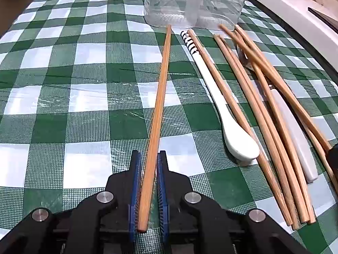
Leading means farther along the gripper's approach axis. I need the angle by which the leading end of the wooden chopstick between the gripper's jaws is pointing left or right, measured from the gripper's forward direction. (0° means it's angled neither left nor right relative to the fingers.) Right by 9°.
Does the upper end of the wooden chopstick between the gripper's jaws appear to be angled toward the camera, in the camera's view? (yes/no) No.
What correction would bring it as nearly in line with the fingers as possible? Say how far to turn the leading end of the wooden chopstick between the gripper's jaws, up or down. Turn it down by 27°.
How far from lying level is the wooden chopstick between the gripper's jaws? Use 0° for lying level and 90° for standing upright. 4°.
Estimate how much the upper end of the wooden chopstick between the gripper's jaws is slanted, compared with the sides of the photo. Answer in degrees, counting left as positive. -8
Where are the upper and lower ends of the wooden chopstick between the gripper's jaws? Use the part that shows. (x=169, y=25) and (x=140, y=232)
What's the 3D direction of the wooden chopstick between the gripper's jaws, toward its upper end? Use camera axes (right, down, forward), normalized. [0.06, -0.75, 0.66]
